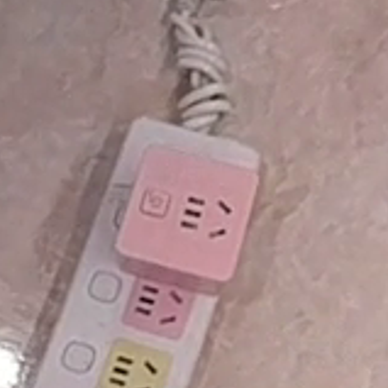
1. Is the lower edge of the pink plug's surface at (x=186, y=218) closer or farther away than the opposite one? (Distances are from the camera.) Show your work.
Normal (right, down, forward): (0.03, -0.24, -0.97)
Result: Closer
